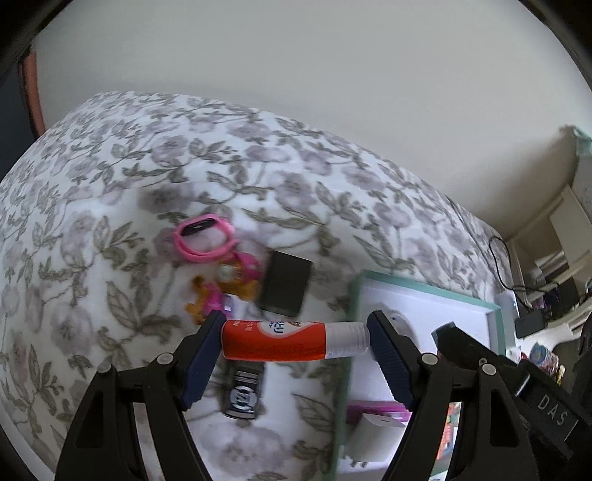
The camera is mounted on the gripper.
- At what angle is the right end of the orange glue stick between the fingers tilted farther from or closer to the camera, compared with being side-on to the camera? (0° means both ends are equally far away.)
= 2 degrees farther from the camera
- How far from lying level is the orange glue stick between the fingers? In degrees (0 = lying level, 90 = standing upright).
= 12 degrees
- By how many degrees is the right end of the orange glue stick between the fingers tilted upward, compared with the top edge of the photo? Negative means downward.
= 1
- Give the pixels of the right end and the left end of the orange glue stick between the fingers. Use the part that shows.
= <369, 337> and <221, 340>
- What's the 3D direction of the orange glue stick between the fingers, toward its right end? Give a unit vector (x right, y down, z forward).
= (1.00, 0.00, 0.04)
